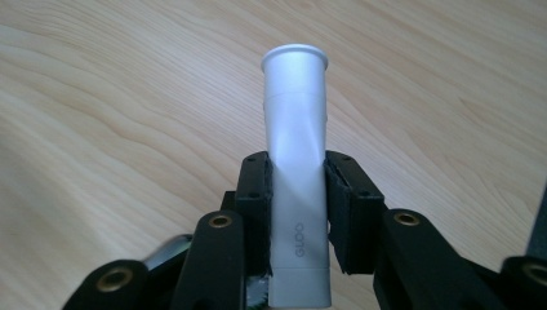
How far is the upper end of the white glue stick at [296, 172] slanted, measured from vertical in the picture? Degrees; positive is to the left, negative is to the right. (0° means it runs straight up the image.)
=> 2
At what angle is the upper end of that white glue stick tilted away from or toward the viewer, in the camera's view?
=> 7° away.
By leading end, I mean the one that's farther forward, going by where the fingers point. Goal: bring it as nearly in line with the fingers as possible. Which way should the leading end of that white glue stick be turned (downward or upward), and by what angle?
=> Turn it 63° down.
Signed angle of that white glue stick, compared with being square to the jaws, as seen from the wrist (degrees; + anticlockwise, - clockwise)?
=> 2
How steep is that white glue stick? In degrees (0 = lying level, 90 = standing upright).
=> 11°.
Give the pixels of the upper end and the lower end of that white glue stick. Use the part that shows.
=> [292, 44] and [301, 307]
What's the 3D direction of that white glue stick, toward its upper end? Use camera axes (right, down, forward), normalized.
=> [-0.02, -0.99, 0.16]
